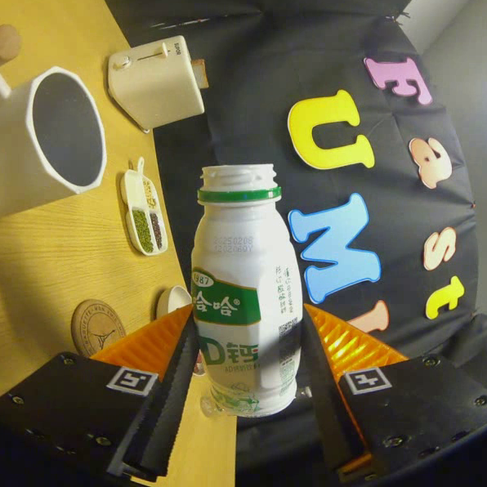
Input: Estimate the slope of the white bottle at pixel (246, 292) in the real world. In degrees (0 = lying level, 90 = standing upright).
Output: 14°.
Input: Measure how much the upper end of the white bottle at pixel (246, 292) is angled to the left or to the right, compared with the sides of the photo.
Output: To the left by 4°.
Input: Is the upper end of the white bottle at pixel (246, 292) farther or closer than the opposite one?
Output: Closer.
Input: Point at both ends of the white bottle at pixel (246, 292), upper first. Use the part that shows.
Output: (239, 164) and (256, 416)
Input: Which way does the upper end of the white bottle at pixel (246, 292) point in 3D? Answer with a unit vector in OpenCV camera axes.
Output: (-0.05, -0.99, -0.16)
